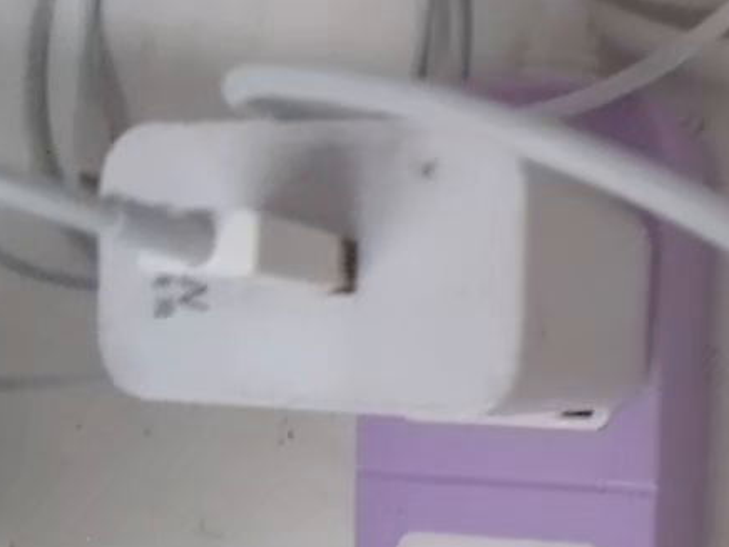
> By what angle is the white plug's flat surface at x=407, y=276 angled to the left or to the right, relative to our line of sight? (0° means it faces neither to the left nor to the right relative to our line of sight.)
27 degrees left
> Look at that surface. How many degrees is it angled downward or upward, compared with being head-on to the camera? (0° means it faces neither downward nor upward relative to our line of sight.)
7 degrees up
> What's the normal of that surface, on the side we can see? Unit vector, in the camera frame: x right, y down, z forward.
x=-0.48, y=-0.12, z=-0.87
